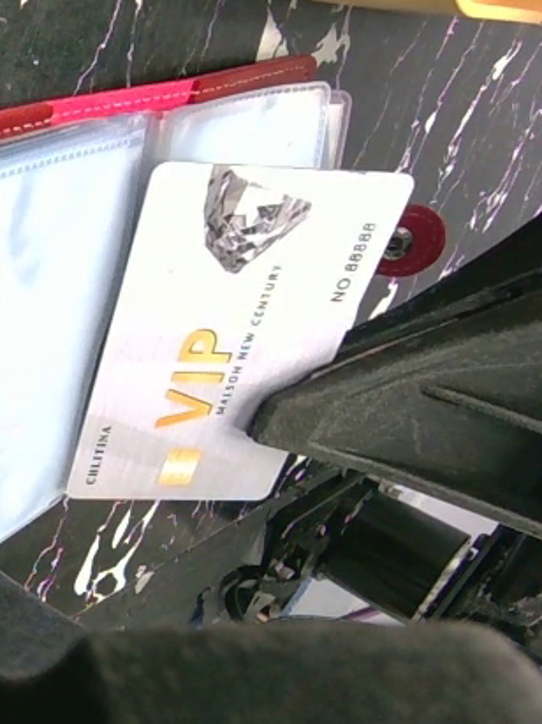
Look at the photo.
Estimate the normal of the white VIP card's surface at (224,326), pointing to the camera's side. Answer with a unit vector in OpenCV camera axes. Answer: x=0.38, y=0.52, z=-0.76
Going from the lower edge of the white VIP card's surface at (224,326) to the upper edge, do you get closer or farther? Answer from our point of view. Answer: closer
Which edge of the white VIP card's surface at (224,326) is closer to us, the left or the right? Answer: left
